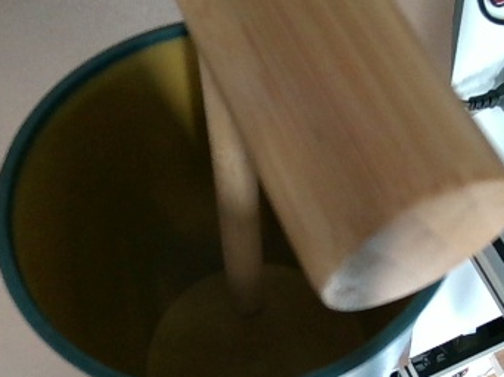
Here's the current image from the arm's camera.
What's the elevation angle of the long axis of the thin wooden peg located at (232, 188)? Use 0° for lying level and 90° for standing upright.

5°

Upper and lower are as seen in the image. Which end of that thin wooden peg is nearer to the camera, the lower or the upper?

upper

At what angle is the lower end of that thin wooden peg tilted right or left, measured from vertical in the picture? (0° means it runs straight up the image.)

right by 10°

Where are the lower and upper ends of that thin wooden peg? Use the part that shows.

(253, 312) and (210, 53)

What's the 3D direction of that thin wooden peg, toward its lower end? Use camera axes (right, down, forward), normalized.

[0.07, 0.63, 0.78]

